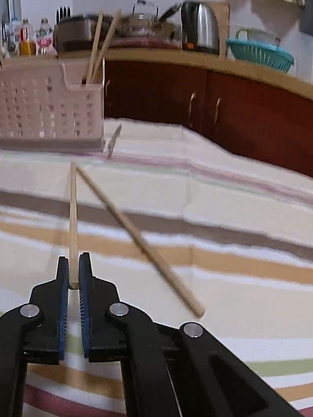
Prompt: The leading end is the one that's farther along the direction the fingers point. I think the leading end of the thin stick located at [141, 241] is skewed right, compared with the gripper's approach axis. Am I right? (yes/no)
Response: No

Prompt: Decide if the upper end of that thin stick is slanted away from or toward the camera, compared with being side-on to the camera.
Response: Away

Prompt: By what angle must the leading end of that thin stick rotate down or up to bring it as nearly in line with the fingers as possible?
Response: Turn it 19 deg down

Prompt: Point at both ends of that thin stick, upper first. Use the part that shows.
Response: [76, 167] and [202, 315]

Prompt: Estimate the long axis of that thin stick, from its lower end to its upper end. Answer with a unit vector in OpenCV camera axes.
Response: x=-0.59, y=-0.53, z=0.61

